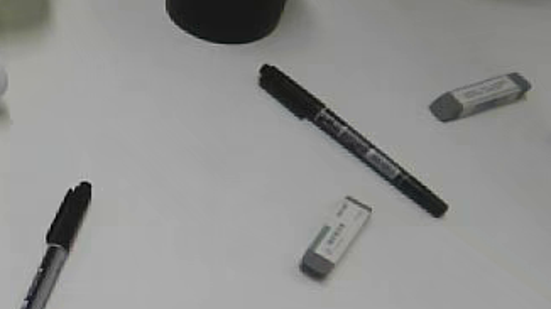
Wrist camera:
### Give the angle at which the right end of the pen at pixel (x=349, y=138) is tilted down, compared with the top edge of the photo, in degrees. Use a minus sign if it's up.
38

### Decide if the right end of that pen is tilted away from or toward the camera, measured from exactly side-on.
toward

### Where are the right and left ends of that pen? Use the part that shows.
(x=444, y=212) and (x=260, y=69)

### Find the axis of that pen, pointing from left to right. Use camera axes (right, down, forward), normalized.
[0.71, 0.62, -0.32]

